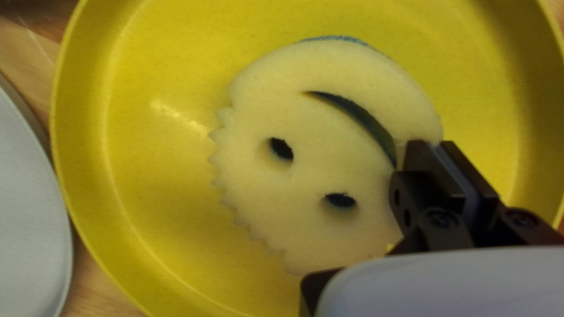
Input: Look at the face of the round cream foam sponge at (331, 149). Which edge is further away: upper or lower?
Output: the lower edge
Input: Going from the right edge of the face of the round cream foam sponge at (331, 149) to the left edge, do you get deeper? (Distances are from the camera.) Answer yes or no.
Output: yes
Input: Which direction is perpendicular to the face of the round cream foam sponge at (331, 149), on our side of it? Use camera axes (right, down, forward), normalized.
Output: [-0.25, 0.42, -0.87]
